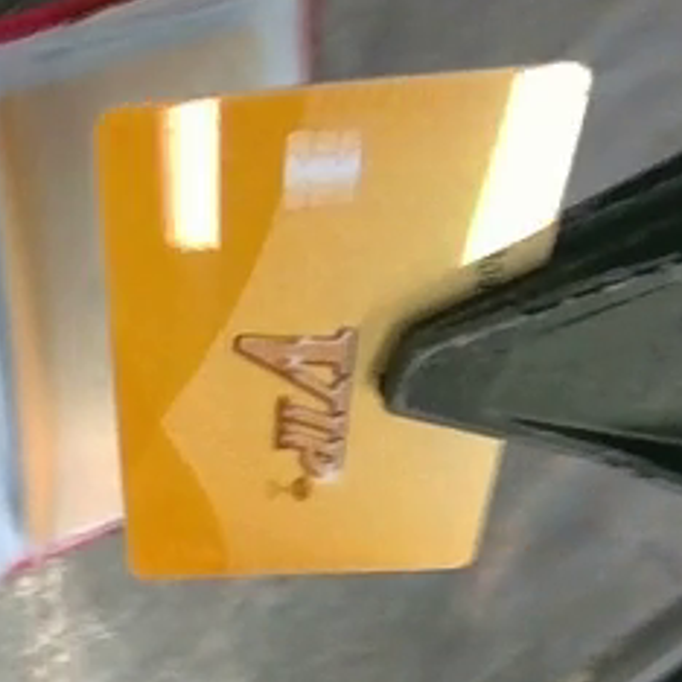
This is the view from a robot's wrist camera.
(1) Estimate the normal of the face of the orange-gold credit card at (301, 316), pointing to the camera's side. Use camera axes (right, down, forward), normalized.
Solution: (0.18, 0.49, -0.85)
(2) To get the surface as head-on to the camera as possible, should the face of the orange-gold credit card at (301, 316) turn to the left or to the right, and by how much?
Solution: Turn it left by 10 degrees.
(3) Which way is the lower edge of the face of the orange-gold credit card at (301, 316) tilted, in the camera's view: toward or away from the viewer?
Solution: Away.
